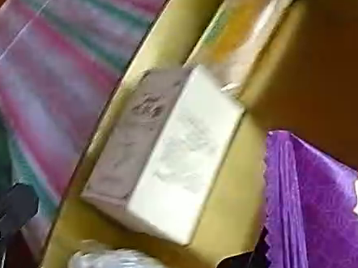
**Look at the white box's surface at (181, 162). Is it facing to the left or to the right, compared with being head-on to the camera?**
right

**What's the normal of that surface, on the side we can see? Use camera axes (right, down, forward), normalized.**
[0.59, -0.03, -0.81]

